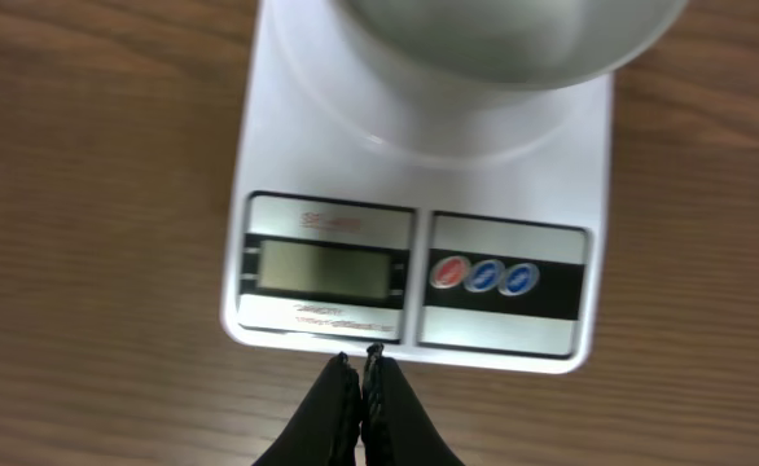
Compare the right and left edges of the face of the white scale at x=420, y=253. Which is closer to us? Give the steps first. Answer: Normal (right, down, forward): (0.09, 0.01, -1.00)
Result: Left.
